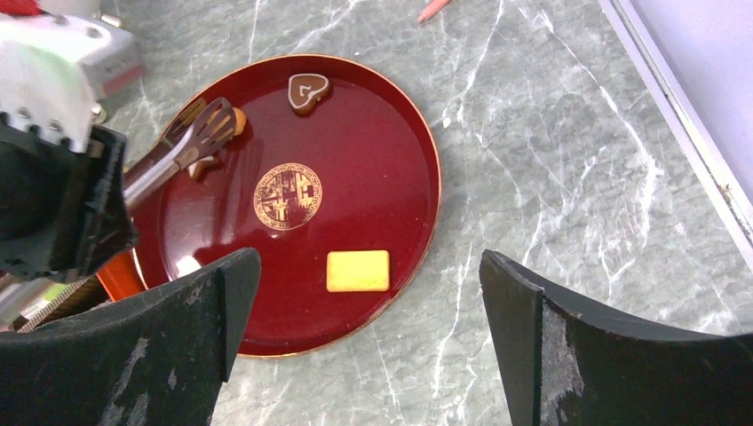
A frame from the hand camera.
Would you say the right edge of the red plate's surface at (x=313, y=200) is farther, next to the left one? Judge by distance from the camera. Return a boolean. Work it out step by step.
Normal (right, down, forward): (-0.16, -0.29, -0.94)
Result: false

